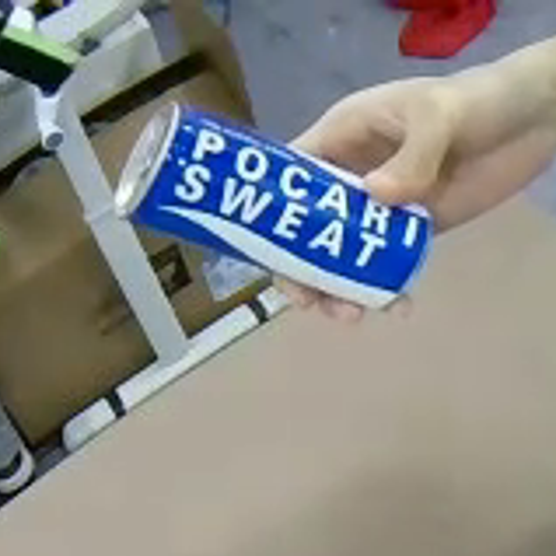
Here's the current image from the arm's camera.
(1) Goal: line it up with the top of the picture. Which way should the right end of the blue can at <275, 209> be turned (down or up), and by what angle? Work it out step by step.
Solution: Ends: right <415, 275>; left <135, 147>
Result: Turn it up by 25°
